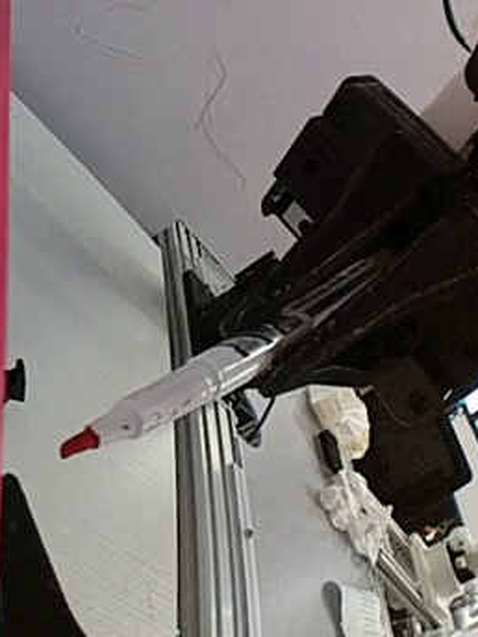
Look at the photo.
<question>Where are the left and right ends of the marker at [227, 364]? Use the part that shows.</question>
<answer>[62, 456] and [385, 257]</answer>
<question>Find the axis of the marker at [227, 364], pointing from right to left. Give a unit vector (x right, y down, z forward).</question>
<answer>x=-0.64, y=0.35, z=-0.68</answer>
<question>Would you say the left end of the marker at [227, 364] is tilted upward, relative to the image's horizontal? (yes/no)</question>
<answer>No.</answer>
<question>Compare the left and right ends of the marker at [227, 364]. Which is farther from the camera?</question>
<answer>The right end.</answer>
